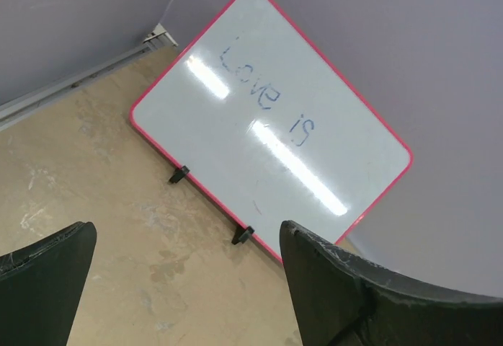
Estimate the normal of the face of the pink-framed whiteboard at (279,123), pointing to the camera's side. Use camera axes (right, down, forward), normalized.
x=0.21, y=0.11, z=-0.97

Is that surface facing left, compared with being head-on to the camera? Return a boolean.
False

